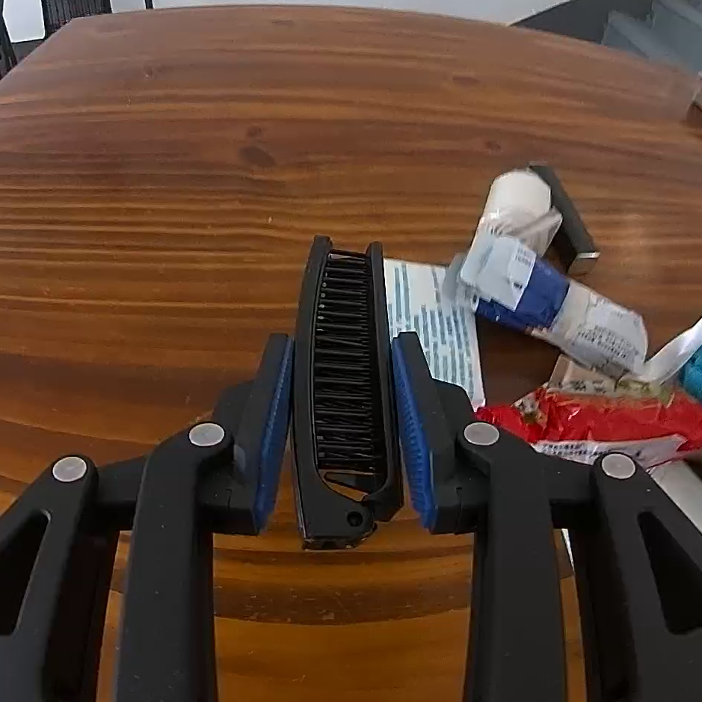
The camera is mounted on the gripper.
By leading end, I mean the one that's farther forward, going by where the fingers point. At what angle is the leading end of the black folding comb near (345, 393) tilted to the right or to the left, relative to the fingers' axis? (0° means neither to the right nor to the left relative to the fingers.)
1° right
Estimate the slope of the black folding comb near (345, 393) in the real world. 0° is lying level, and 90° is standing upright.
9°
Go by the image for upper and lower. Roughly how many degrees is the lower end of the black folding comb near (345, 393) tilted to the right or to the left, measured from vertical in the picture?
0°
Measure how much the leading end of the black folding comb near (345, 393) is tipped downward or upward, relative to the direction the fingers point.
20° up
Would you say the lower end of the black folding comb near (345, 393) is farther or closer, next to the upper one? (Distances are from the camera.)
closer
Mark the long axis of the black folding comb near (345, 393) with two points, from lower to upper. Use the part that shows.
(345, 548) and (344, 236)
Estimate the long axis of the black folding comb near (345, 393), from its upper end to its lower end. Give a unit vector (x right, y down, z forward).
x=0.01, y=0.77, z=-0.64
